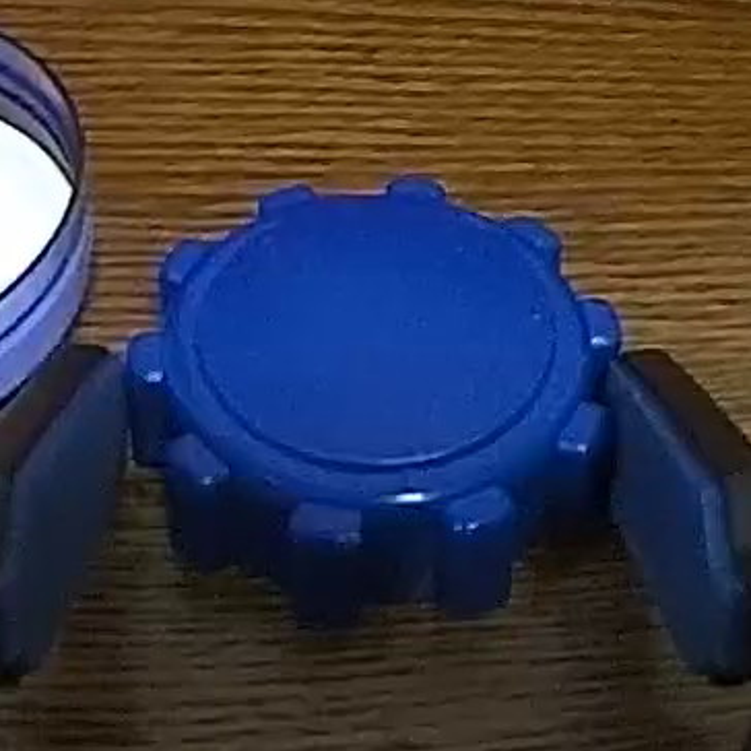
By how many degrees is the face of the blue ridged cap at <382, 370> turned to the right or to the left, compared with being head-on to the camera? 3 degrees left.
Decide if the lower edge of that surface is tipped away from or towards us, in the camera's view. Towards.
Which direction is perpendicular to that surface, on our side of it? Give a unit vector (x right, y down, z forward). (-0.04, -0.68, -0.73)
